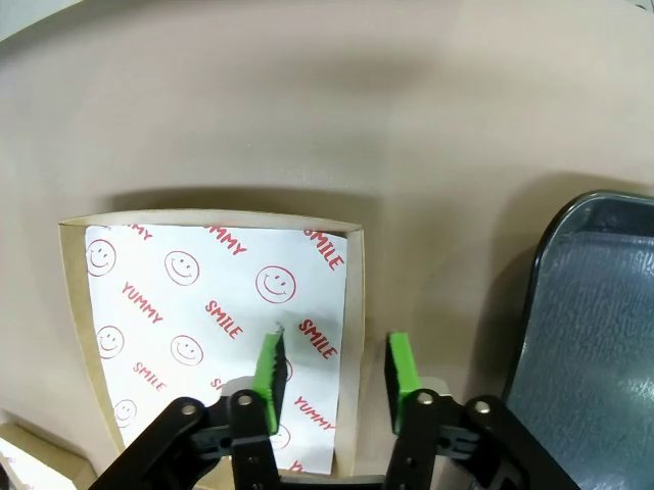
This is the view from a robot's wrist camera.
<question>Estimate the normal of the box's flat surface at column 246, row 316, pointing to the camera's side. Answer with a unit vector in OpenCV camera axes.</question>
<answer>x=-0.10, y=0.25, z=-0.96</answer>
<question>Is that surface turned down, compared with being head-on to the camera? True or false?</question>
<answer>True.</answer>
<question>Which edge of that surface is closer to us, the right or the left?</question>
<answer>Right.</answer>
